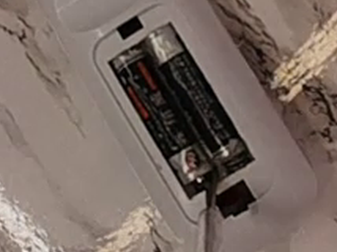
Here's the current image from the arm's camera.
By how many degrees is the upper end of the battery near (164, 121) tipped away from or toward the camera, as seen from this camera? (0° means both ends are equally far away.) 4° away
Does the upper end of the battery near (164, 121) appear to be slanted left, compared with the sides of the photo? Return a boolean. true
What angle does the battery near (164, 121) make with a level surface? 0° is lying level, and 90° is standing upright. 0°
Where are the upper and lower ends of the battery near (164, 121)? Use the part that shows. (124, 52) and (205, 189)
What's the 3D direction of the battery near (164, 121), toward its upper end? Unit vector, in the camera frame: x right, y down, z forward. (-0.51, -0.86, 0.06)
